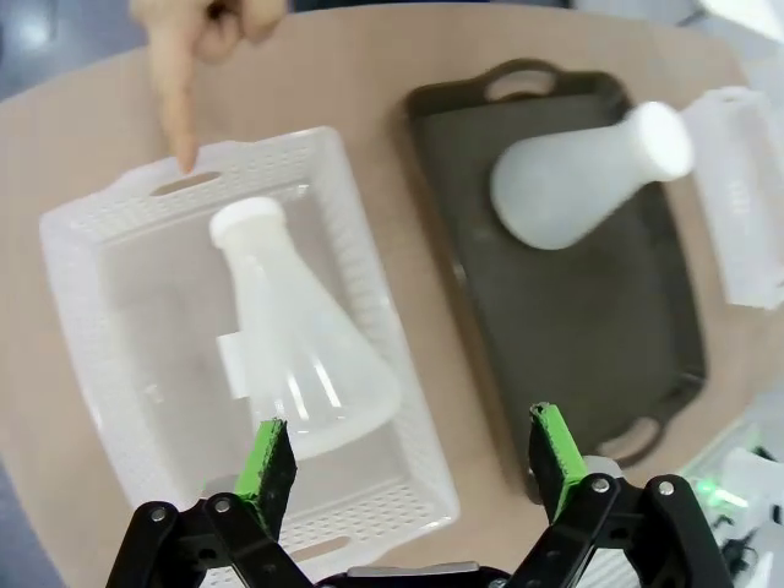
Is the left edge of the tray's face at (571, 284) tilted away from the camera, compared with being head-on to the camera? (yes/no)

no

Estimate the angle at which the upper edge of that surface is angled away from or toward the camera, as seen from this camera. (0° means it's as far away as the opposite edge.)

6° away from the camera

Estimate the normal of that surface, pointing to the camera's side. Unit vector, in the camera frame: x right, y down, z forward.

x=0.27, y=-0.06, z=-0.96

